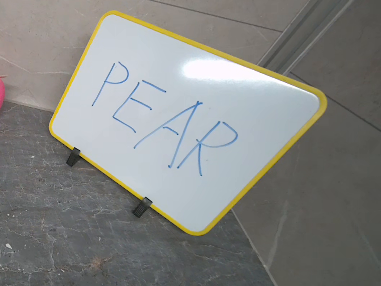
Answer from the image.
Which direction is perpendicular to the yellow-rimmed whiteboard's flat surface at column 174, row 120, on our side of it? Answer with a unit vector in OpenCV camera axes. [0.01, 0.00, -1.00]
